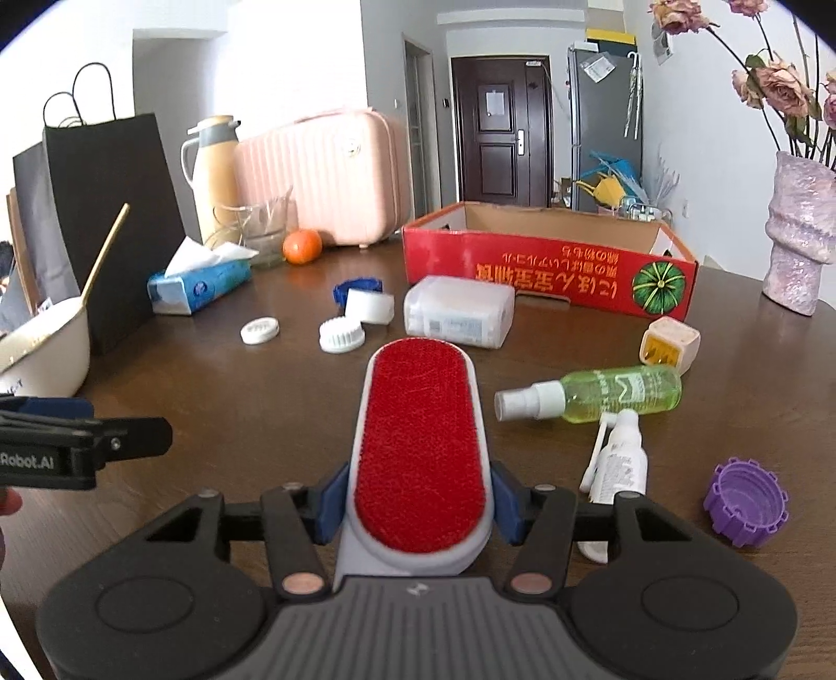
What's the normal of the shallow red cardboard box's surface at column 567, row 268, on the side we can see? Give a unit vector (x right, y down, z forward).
[-0.40, 0.49, -0.78]
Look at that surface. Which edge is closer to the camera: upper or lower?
Upper
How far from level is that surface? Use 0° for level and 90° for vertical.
88 degrees
